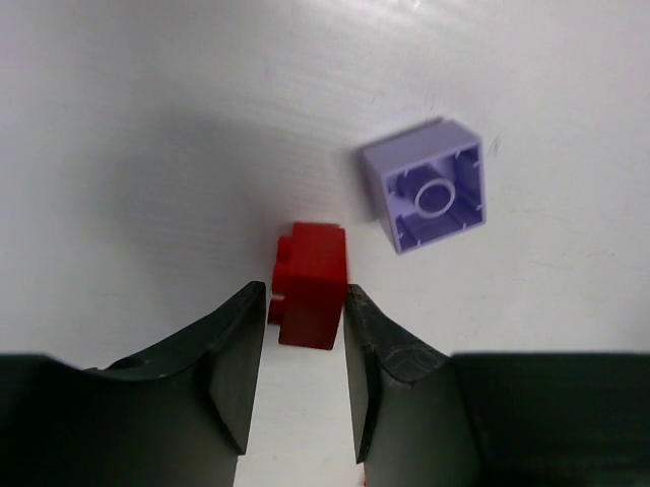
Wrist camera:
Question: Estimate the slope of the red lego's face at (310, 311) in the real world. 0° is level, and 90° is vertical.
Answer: 11°

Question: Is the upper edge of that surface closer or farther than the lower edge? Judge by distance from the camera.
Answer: closer

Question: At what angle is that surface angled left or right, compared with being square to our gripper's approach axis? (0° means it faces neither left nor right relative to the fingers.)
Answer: 0°

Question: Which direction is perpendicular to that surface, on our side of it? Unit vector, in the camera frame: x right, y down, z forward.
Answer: [0.01, 0.54, -0.84]

